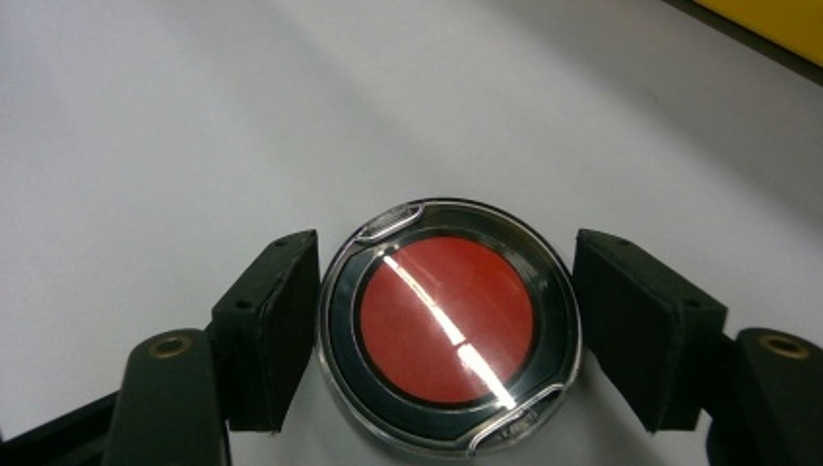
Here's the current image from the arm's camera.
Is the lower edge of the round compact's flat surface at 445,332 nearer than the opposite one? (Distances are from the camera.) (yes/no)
Yes
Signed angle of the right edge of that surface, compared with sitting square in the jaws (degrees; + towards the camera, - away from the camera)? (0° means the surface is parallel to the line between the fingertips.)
5
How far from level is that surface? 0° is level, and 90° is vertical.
6°
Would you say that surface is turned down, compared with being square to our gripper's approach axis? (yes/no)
No
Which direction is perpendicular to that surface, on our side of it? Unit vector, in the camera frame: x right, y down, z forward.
x=-0.08, y=-0.41, z=-0.91
